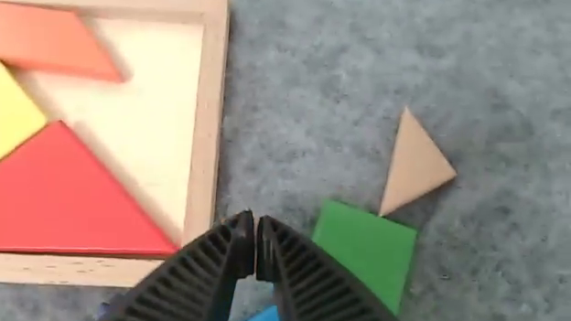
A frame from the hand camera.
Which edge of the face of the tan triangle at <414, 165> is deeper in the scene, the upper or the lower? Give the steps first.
Normal (right, down, forward): [-0.05, -0.33, -0.94]
Result: Upper

